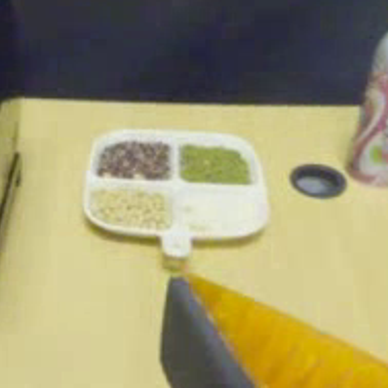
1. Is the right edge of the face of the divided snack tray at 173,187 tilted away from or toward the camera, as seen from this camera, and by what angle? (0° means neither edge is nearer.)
away from the camera by 6 deg
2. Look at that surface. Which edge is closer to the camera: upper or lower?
the lower edge
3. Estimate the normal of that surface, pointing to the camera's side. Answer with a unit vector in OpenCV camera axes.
(0.08, -0.77, -0.63)
